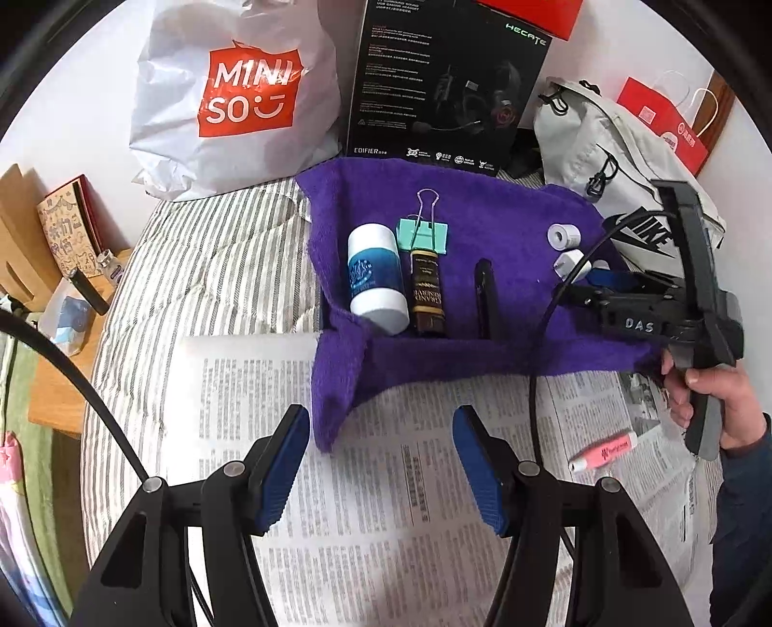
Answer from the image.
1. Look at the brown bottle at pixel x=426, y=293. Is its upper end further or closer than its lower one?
further
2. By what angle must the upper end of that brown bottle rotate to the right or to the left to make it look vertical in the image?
turn it 6° right
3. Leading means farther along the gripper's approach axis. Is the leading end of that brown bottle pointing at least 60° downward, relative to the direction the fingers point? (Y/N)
N
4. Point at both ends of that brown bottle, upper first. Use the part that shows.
x=421, y=248 and x=431, y=338
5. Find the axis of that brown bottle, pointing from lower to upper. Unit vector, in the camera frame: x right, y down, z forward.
(-0.01, -0.84, 0.55)
